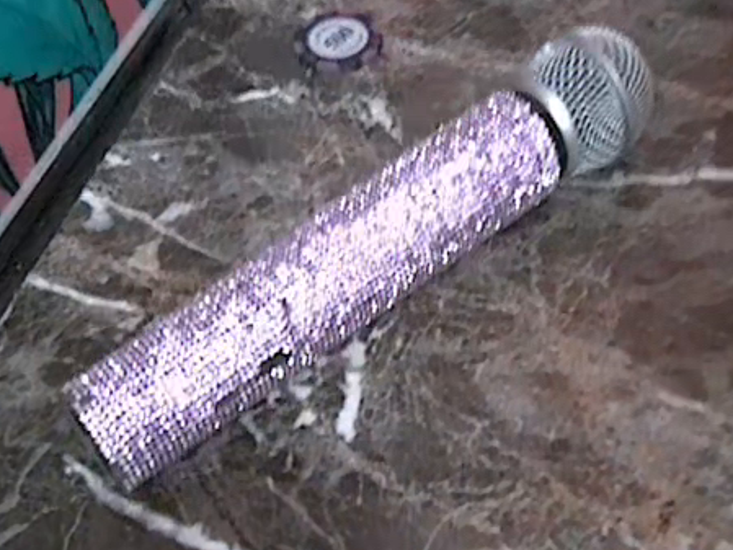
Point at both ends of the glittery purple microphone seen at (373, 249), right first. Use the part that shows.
(639, 55) and (98, 449)

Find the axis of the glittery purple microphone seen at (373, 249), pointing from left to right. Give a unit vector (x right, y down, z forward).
(0.77, -0.54, 0.35)

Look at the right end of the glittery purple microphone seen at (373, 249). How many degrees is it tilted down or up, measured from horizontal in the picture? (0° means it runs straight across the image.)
36 deg up

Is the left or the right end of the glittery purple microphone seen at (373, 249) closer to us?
left

